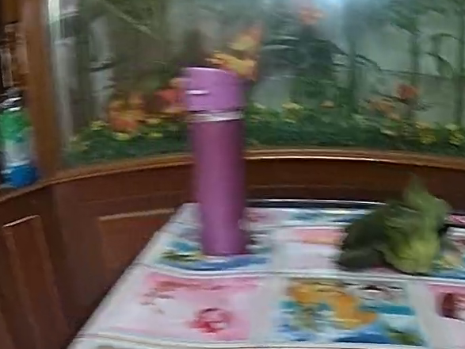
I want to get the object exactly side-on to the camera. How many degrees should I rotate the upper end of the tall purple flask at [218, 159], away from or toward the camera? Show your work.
Ends: upper [213, 64]; lower [225, 257]
Axis, lower to upper (right, down, forward): [-0.06, -0.98, -0.20]
Result: Turn it 10 degrees away from the camera.
